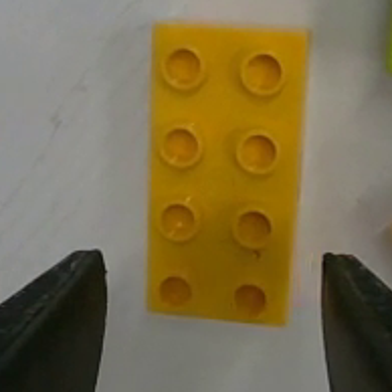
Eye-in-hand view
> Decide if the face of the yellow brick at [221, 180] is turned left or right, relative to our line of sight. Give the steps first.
Normal (right, down, forward): (-0.18, 0.24, -0.95)
Result: left
